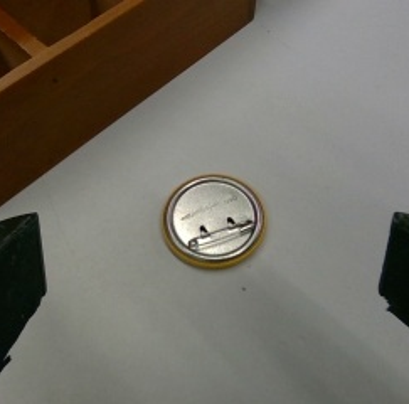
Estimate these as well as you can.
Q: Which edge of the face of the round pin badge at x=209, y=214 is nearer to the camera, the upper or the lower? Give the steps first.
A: Normal (right, down, forward): x=0.00, y=-0.53, z=-0.85
Result: lower
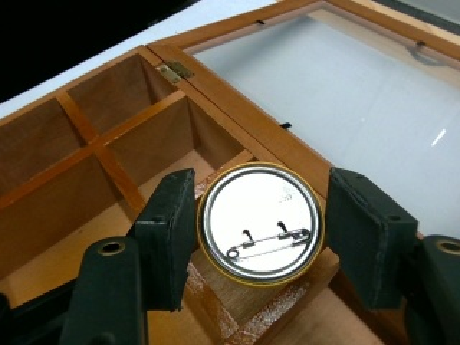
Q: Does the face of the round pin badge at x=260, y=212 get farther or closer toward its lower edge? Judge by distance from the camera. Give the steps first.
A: Normal (right, down, forward): x=-0.03, y=-0.40, z=-0.92
Result: closer
